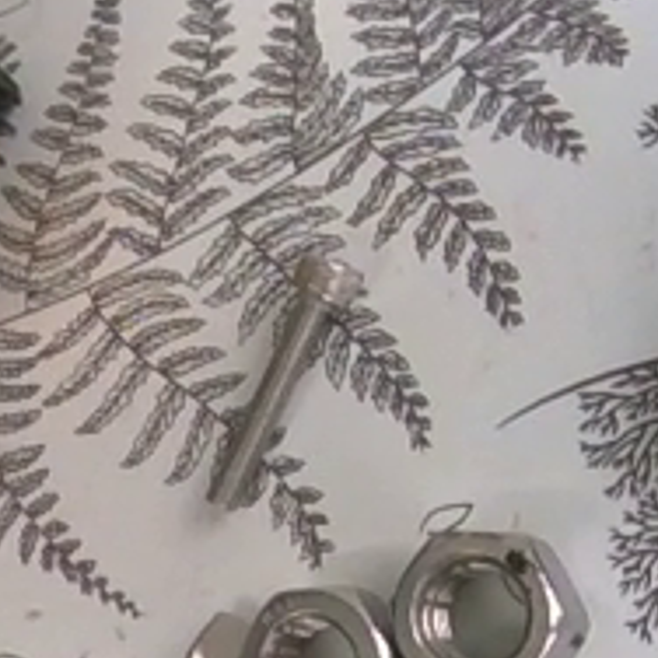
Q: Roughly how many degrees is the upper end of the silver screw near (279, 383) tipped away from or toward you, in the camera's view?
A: 5° toward me
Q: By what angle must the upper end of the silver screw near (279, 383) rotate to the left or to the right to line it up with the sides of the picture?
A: turn it 25° to the left
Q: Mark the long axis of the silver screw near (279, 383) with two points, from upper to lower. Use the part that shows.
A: (337, 258) and (221, 505)
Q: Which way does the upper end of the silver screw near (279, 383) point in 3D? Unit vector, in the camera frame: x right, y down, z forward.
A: [0.41, -0.91, -0.04]
